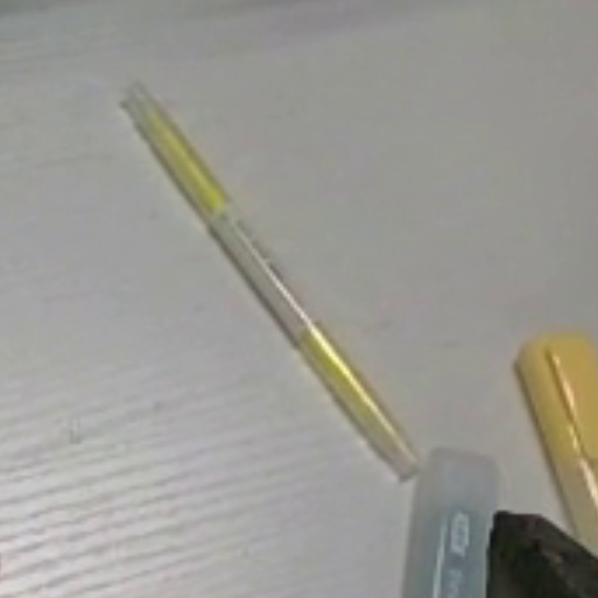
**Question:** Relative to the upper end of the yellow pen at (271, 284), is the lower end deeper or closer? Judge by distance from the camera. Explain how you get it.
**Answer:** Ends: lower (411, 475); upper (128, 91)
Axis, upper to lower (right, down, forward): [0.58, 0.78, -0.25]
Result: closer

